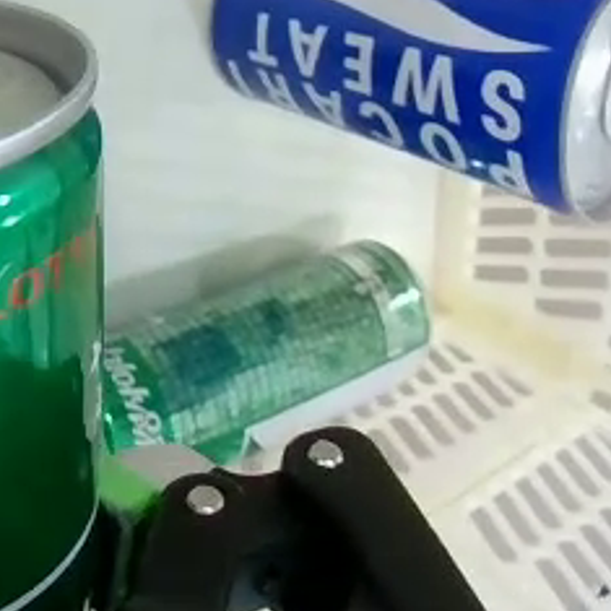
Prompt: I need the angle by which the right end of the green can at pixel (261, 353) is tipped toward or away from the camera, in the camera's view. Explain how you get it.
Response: Ends: right (417, 279); left (100, 420)
Axis, left to right (right, down, forward): (0.75, -0.31, 0.58)
Result: away from the camera by 33°

